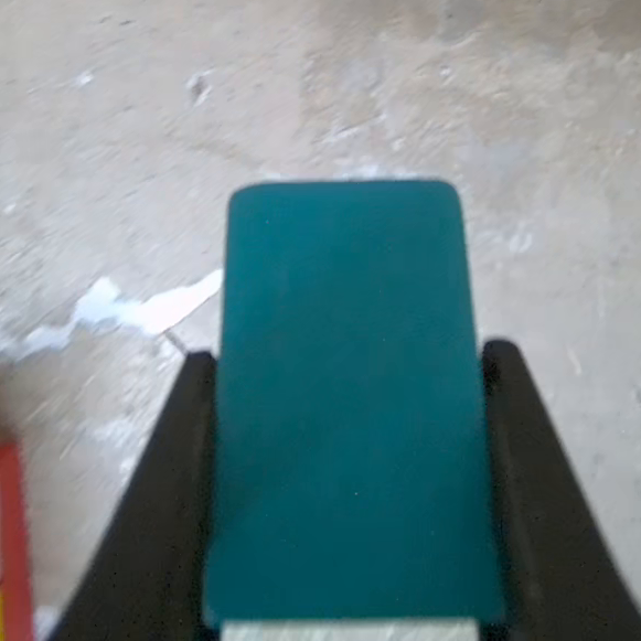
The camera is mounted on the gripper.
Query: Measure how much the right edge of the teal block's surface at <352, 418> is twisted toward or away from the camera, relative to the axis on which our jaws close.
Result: 1 degree away from the camera
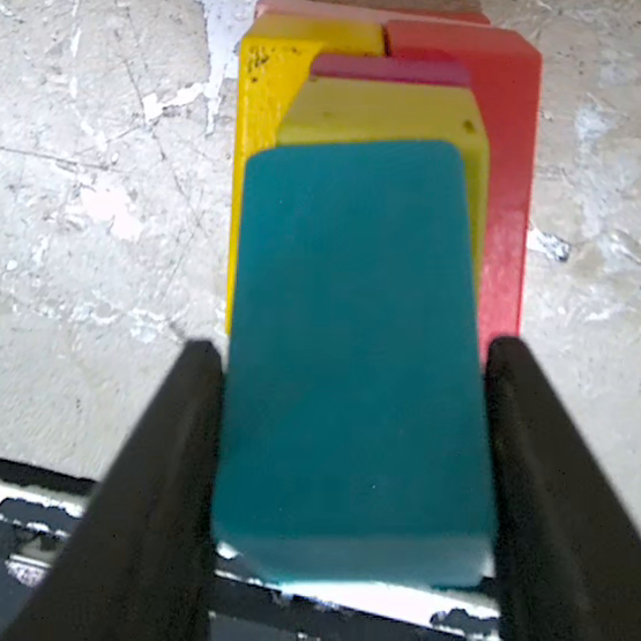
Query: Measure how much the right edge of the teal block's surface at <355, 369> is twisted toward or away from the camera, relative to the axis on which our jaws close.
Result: 1 degree toward the camera
